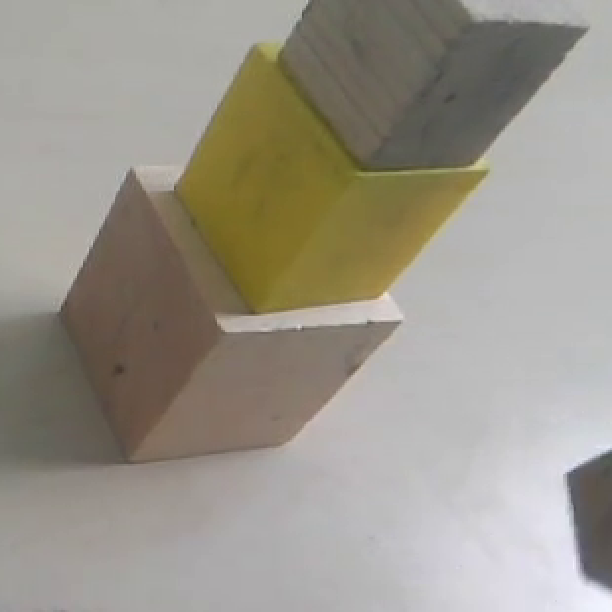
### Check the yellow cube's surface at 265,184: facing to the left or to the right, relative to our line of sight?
left

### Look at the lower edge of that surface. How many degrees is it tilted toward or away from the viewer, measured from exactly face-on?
1 degree away

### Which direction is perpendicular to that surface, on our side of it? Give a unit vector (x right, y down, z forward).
[-0.70, 0.09, -0.71]

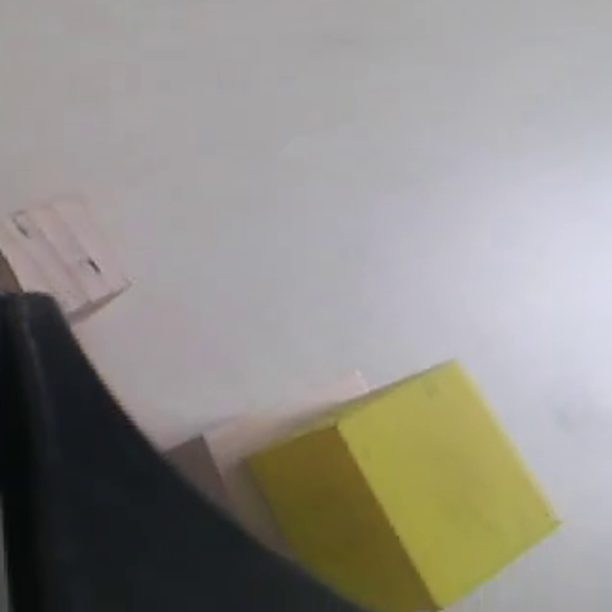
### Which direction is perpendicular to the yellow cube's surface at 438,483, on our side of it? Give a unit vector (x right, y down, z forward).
[0.55, -0.33, -0.77]

